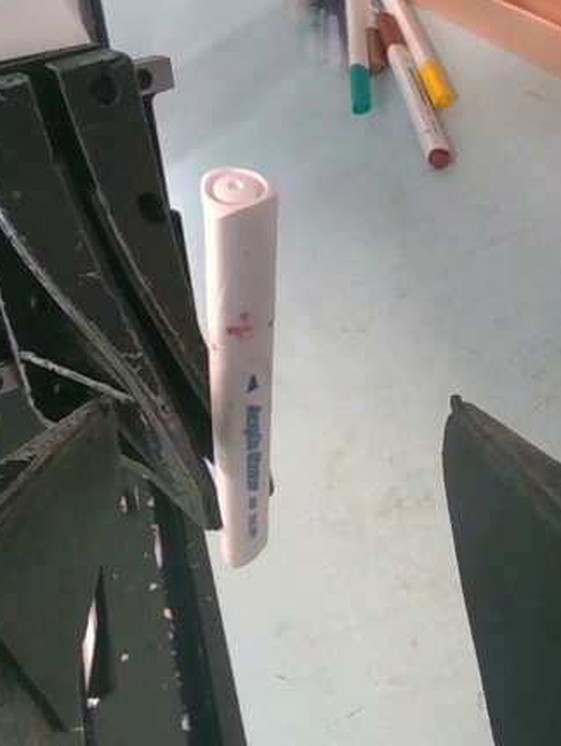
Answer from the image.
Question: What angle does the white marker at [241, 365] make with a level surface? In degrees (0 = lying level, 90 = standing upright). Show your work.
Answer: Ends: upper [237, 169]; lower [246, 566]
Axis, lower to upper (right, down, forward): x=0.02, y=-0.63, z=-0.78
Up: x=-0.45, y=-0.33, z=-0.83
Result: 57°

